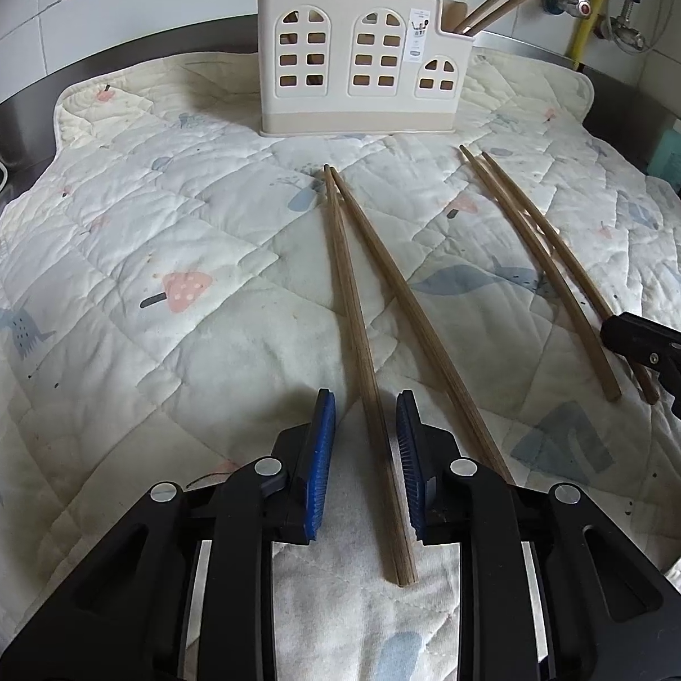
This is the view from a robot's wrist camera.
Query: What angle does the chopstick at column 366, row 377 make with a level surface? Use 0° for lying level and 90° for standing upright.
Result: 0°.
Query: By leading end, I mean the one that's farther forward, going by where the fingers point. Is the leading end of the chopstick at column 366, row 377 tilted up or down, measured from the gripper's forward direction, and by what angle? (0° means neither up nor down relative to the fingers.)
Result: Up by 38°.
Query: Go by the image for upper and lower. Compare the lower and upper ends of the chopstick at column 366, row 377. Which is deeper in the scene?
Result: The upper end.
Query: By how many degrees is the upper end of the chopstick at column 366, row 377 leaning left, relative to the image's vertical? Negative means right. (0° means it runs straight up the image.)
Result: 11
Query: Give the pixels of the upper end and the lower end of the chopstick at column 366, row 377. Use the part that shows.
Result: column 326, row 166 and column 408, row 585
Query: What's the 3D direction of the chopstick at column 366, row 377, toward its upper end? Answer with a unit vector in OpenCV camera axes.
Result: x=-0.13, y=-0.83, z=0.54
